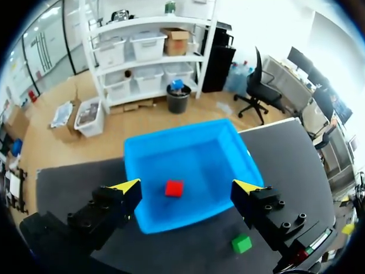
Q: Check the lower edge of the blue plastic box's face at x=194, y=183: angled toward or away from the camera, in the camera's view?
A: toward the camera
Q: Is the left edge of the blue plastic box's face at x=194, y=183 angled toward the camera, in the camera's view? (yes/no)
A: yes
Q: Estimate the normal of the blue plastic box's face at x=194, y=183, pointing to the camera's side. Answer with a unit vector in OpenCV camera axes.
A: (0.10, -0.53, -0.84)
